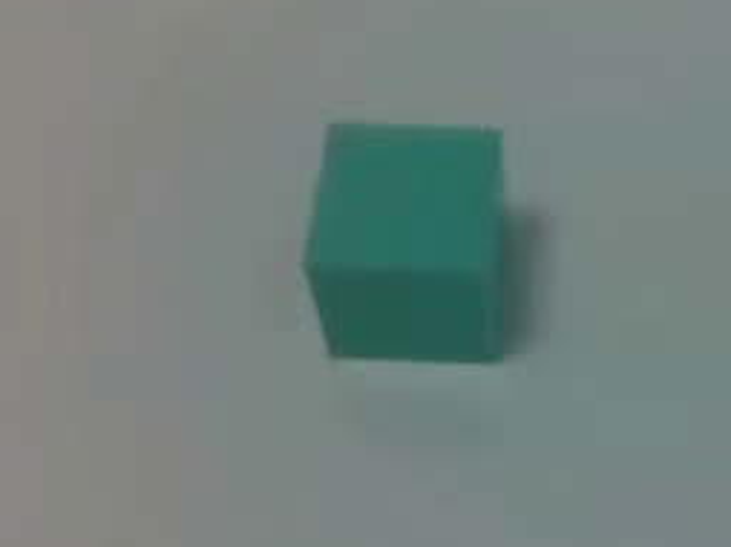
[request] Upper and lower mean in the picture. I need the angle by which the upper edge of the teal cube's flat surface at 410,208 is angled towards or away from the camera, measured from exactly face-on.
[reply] Away from the camera by 36 deg.
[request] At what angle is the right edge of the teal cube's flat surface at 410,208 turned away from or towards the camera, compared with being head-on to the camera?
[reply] Towards the camera by 6 deg.
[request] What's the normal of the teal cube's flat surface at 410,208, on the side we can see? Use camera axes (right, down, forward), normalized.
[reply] (-0.11, -0.55, -0.83)
